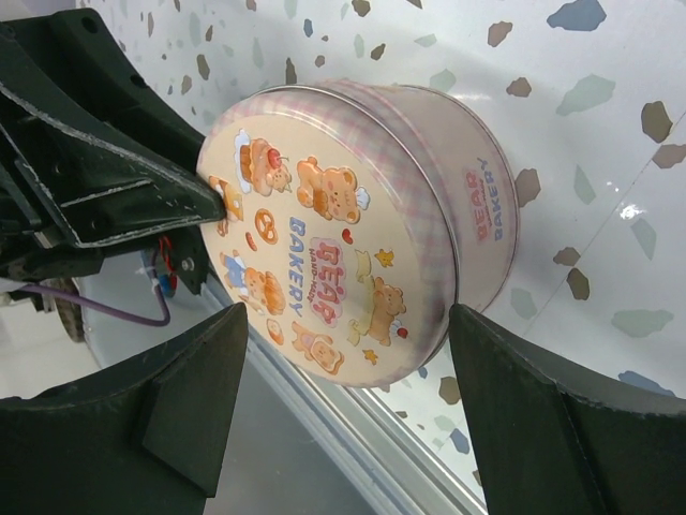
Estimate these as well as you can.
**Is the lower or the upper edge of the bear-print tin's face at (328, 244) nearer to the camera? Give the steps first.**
Normal (right, down, forward): x=-0.60, y=0.40, z=-0.69
Result: upper

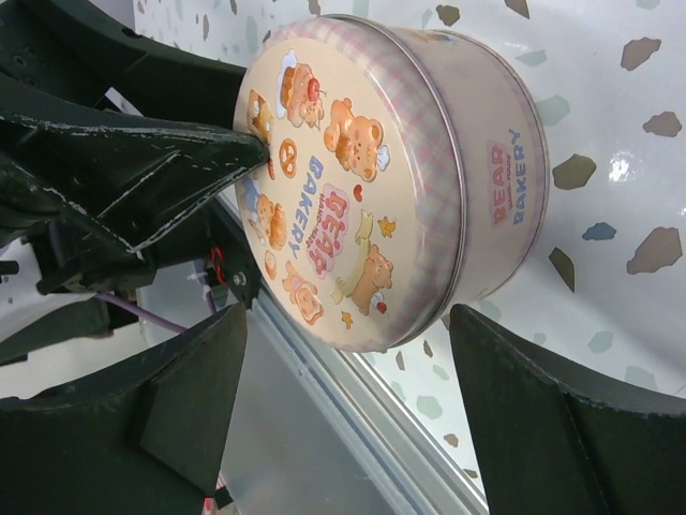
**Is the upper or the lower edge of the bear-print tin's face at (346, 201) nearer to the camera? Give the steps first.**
Normal (right, down, forward): x=-0.76, y=0.26, z=-0.59
Result: upper

